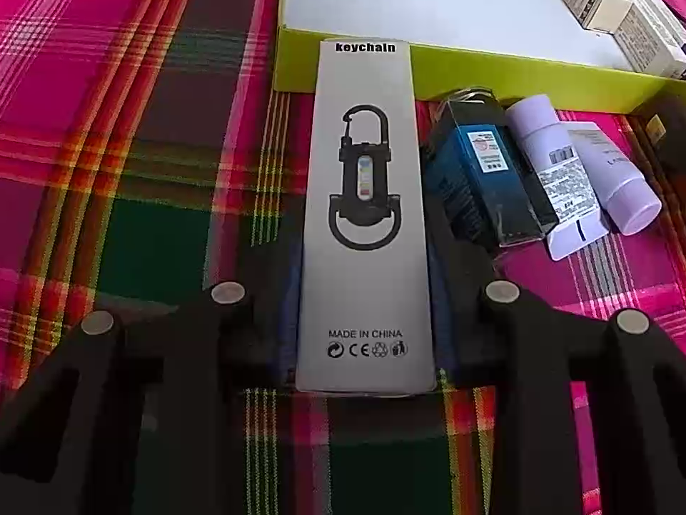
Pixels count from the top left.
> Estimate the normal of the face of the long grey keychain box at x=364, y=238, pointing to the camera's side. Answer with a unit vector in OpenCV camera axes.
[-0.02, -0.31, -0.95]
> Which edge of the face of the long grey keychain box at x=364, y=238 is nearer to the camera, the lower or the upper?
lower
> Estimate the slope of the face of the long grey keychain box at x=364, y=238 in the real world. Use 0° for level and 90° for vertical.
11 degrees
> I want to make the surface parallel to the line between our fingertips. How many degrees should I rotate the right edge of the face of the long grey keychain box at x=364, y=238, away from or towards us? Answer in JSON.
{"turn": "towards", "degrees": 1}
